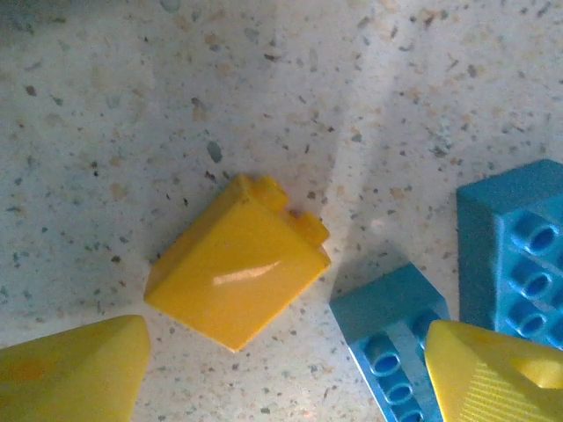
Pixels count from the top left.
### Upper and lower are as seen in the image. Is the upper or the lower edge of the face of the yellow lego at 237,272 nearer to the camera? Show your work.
Normal (right, down, forward): (0.14, 0.41, -0.90)
Result: The upper edge

